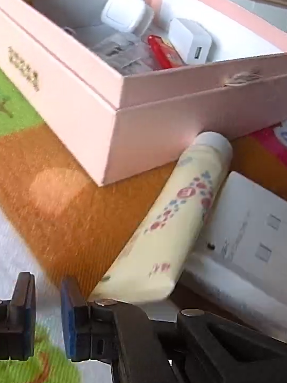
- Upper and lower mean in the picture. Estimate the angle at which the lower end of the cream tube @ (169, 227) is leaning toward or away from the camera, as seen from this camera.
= 45° toward.
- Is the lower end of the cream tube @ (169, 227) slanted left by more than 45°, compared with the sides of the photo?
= Nope.
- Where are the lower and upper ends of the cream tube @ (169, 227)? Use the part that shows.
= (112, 317) and (220, 134)
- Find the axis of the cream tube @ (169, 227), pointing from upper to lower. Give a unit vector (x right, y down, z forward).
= (-0.42, 0.59, -0.69)
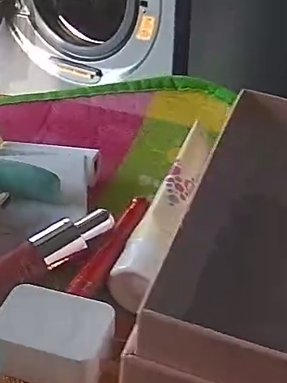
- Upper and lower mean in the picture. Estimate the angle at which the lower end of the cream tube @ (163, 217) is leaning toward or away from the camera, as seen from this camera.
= 50° toward.
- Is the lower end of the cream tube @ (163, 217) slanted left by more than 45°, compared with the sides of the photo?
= Nope.
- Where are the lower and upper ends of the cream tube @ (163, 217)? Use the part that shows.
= (118, 308) and (204, 125)
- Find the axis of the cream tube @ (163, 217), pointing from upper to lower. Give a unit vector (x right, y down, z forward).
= (-0.31, 0.57, -0.76)
